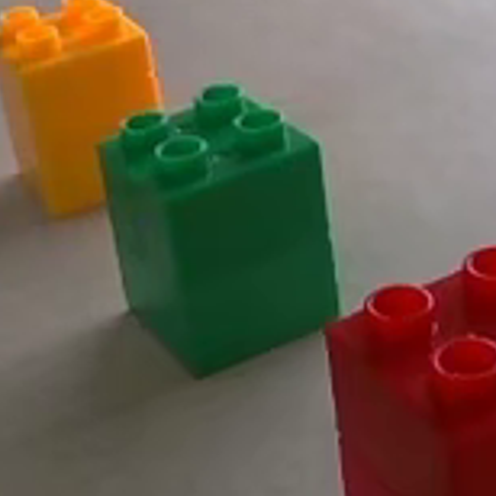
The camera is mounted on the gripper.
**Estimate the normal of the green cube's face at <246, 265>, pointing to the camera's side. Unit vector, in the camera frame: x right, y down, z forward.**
[0.44, 0.36, -0.82]

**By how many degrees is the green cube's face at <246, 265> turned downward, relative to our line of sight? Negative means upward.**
24

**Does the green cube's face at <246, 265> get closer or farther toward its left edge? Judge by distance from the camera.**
Closer.

